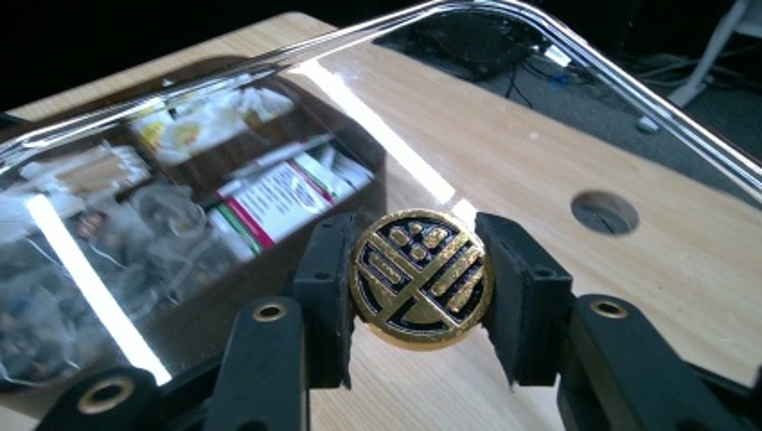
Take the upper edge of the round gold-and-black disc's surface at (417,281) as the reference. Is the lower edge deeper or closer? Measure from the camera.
Closer
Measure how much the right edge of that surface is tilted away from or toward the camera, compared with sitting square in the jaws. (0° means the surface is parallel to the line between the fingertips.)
Toward the camera by 3 degrees
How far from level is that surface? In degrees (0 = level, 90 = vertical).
6 degrees
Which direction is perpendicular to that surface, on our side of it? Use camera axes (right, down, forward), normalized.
(-0.03, -0.59, -0.81)
